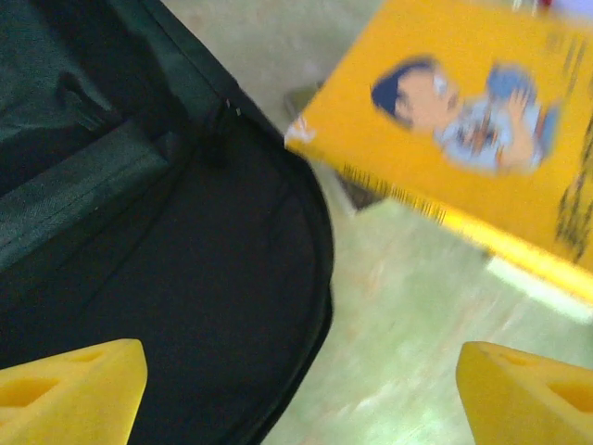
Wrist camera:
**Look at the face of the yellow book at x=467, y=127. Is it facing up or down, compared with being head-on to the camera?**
up

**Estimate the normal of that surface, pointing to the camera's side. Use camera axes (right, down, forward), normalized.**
[-0.05, -0.40, -0.91]

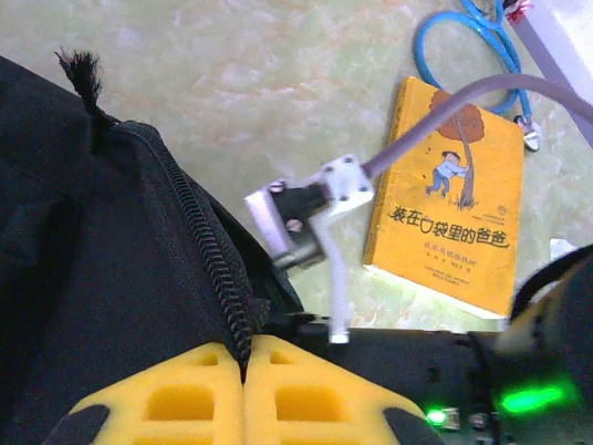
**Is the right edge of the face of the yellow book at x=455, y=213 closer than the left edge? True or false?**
false

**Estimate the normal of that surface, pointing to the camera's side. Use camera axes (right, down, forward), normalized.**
[0.36, -0.24, -0.90]

